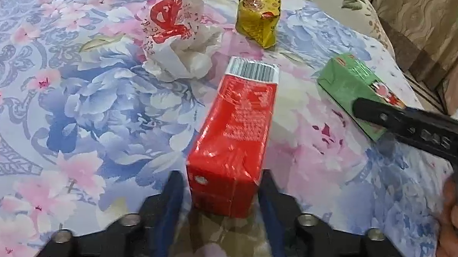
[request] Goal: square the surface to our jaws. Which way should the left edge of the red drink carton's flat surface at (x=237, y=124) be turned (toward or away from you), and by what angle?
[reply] Turn it 2 degrees away from me
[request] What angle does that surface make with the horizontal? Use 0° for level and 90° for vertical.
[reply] 9 degrees
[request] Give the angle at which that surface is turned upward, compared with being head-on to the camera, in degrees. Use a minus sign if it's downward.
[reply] 41
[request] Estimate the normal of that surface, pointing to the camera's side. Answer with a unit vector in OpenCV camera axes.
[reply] [0.09, -0.64, -0.76]
